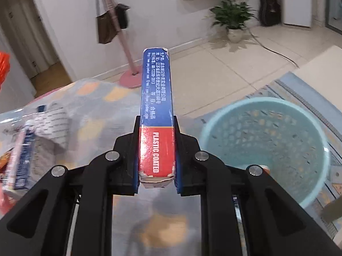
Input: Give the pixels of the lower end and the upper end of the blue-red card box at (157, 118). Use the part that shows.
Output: (159, 187) and (156, 47)
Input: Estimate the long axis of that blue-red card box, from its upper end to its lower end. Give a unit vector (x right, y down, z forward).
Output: [0.06, 0.93, -0.37]
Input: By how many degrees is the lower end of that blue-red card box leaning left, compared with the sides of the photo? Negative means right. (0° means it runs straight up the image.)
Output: -1
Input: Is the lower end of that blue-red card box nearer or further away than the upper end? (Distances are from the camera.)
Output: Nearer
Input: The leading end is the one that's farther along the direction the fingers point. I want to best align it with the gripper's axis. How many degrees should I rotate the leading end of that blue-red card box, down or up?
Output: Turn it 38 degrees down
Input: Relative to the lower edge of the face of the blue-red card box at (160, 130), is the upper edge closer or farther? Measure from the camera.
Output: Farther
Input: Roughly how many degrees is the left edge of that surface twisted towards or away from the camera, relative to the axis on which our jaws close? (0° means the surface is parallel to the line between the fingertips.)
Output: 3 degrees away
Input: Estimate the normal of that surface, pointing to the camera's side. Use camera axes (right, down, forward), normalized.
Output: [0.02, -0.38, -0.92]
